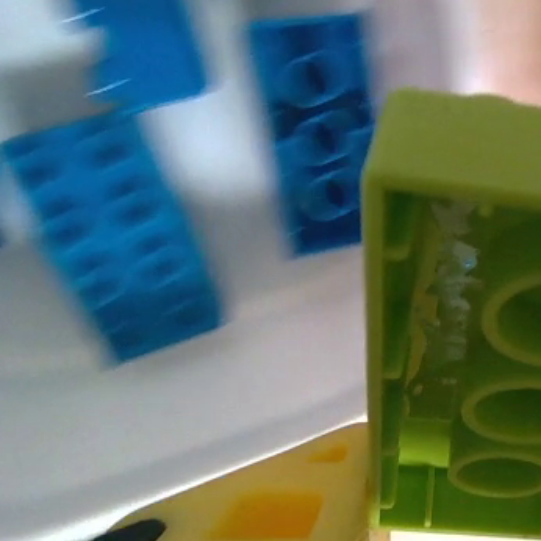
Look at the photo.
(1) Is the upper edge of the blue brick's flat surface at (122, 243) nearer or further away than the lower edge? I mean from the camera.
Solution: Nearer.
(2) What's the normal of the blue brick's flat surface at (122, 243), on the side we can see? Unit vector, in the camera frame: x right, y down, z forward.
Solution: [0.02, 0.36, -0.93]
